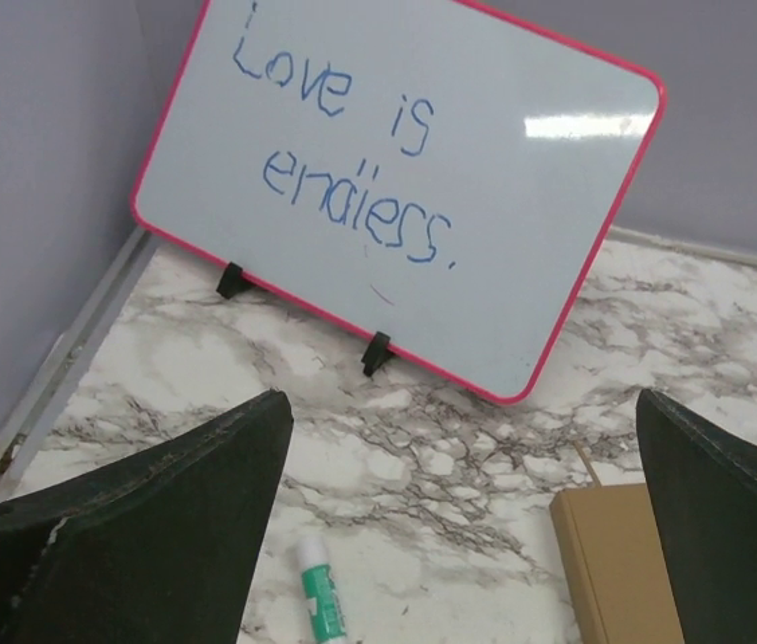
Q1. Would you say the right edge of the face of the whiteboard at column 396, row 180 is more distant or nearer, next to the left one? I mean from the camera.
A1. Nearer.

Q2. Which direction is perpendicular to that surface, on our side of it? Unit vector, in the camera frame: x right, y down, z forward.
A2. x=-0.35, y=0.04, z=-0.94

